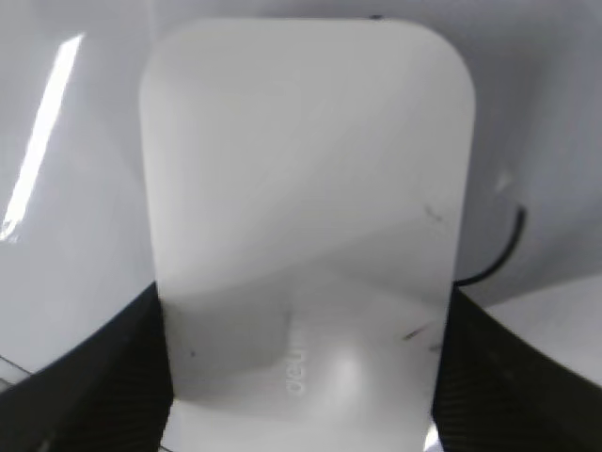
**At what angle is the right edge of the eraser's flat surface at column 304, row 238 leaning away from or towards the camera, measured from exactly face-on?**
towards the camera by 5°

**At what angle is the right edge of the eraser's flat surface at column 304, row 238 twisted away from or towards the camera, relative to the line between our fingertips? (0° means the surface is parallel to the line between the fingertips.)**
towards the camera by 6°

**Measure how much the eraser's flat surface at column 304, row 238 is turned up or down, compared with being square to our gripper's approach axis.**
up by 5°

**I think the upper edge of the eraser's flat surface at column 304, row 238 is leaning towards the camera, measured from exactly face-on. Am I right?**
yes

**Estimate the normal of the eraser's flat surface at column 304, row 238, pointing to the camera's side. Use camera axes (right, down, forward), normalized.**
x=-0.09, y=0.37, z=-0.92

